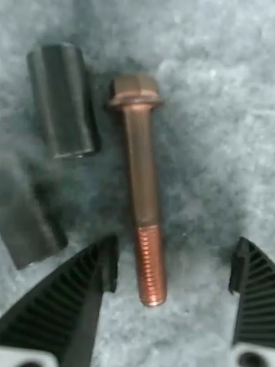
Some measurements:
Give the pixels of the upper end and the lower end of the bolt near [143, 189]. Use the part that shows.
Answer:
[131, 74] and [155, 305]
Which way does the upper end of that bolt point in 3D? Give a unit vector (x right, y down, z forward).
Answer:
x=-0.10, y=-0.99, z=-0.06
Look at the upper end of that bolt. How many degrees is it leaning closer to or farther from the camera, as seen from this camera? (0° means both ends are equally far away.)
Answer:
5 degrees closer.
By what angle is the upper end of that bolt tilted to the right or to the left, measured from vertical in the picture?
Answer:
6 degrees left.
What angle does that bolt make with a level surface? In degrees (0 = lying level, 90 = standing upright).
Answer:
4 degrees.
